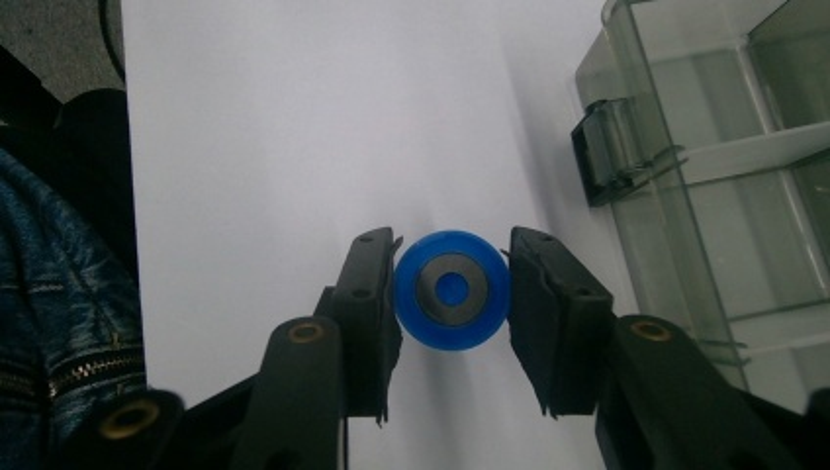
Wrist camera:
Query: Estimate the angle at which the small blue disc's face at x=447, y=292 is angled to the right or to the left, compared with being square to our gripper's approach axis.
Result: left by 1 degree
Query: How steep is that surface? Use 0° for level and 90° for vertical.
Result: 11 degrees
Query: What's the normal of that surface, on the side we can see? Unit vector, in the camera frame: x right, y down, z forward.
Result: [-0.02, 0.02, -1.00]
